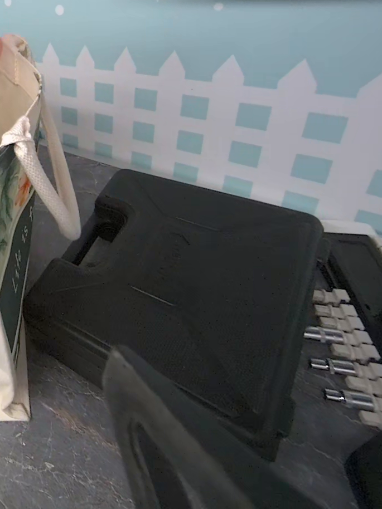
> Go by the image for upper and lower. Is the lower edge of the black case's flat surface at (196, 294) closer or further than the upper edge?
Closer.
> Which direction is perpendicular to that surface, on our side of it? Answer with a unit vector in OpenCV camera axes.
(0.14, -0.67, -0.72)
